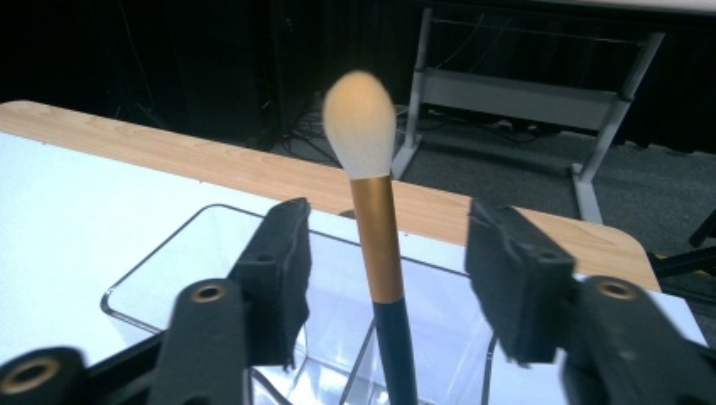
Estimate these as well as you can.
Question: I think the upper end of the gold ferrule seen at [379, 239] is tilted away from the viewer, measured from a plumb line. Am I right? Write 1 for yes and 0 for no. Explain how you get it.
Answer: Ends: upper [370, 178]; lower [389, 303]
Axis, lower to upper (right, down, forward): (-0.15, -0.98, -0.08)
Up: (0.07, -0.84, -0.54)
Result: 1

